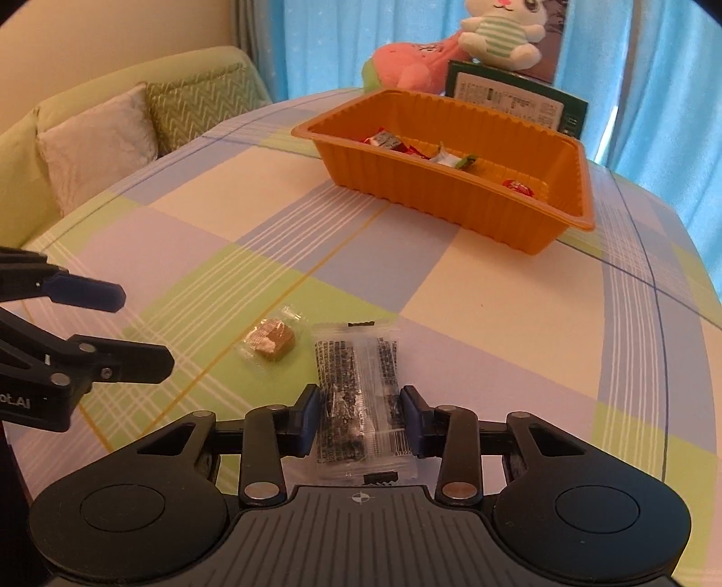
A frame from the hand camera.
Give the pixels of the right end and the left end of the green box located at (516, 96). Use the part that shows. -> (583, 124) and (447, 75)
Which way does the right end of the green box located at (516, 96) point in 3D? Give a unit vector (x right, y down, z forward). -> [0.88, 0.39, -0.28]
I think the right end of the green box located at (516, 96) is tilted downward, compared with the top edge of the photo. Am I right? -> Yep
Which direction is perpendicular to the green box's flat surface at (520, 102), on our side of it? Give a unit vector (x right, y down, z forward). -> [-0.47, 0.55, -0.69]
